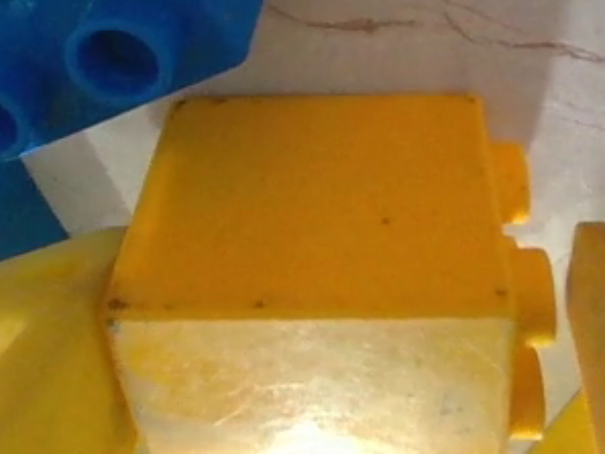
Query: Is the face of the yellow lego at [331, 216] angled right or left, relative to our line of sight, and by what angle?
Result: 6° left.
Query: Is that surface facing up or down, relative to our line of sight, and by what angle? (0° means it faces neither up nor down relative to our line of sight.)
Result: 43° up.
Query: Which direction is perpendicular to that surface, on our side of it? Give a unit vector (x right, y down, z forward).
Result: [-0.10, -0.67, -0.73]
